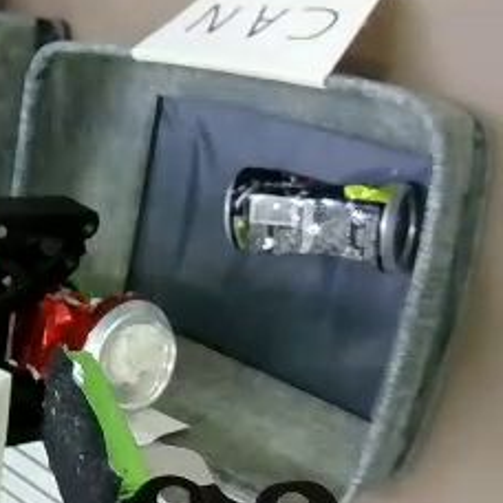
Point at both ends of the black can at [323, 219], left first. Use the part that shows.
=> [225, 204] and [420, 234]
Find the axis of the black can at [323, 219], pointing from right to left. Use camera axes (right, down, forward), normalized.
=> (-0.85, -0.16, 0.50)
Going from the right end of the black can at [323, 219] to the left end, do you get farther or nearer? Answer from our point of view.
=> Farther
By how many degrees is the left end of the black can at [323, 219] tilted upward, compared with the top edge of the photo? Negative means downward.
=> 9
